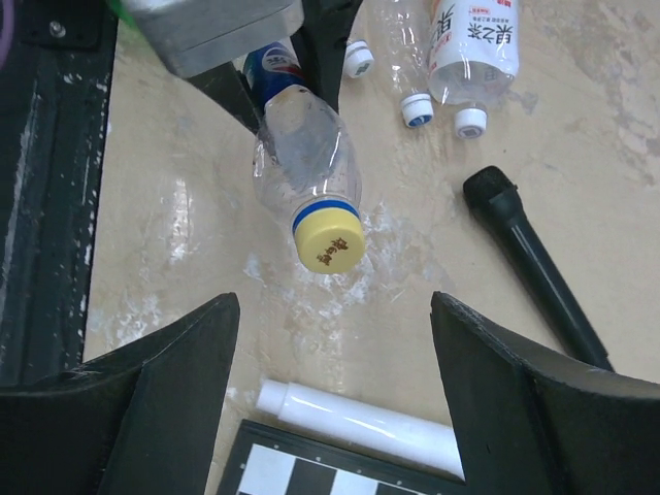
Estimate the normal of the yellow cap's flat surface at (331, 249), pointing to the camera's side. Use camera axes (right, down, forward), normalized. x=0.16, y=0.64, z=-0.75
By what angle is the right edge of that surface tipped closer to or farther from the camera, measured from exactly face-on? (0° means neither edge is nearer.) 12 degrees farther from the camera
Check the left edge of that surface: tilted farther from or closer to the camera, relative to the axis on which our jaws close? closer to the camera
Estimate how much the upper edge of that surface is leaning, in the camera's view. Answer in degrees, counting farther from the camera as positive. -40
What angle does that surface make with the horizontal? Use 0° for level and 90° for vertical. 54 degrees
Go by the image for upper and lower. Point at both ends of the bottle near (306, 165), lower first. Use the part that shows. (339, 273) and (268, 44)
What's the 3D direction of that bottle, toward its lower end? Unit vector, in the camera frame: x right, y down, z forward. x=0.26, y=0.83, z=-0.49
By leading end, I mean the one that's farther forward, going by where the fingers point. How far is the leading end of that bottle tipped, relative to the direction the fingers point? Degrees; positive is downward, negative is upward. -11
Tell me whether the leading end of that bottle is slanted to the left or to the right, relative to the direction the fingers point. to the left
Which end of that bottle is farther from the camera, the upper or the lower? the upper end
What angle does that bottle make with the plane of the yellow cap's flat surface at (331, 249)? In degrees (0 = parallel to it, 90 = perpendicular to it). 70 degrees
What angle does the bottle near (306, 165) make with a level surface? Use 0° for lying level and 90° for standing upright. 18 degrees
